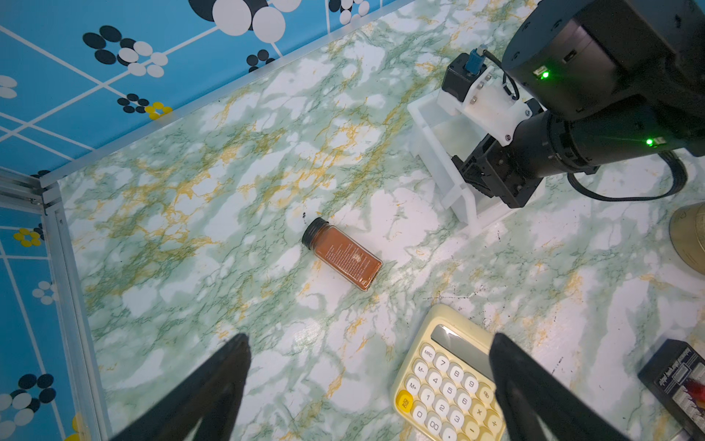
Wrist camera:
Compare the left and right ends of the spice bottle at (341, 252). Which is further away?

left

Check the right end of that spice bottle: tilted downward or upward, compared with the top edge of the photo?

down

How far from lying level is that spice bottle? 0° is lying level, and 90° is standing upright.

2°

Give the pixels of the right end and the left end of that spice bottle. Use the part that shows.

(374, 278) and (308, 226)

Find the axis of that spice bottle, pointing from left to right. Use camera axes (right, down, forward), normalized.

x=0.80, y=0.57, z=-0.21

